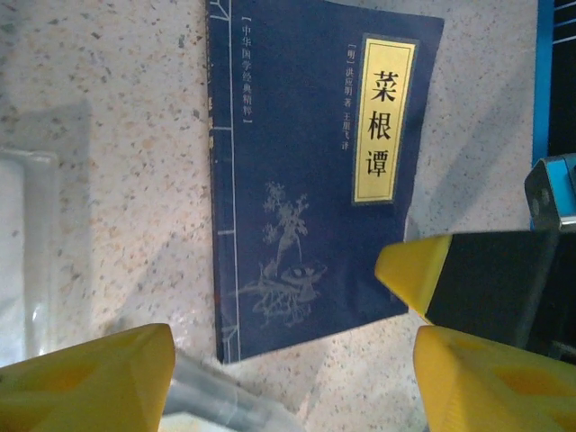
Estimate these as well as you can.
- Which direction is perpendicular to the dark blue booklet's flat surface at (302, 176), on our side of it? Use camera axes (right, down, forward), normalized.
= (0.50, 0.11, -0.86)
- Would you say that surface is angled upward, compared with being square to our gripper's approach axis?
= Yep.
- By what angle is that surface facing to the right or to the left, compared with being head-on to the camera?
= Right by 33°.
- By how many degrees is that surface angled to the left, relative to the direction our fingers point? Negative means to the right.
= -33
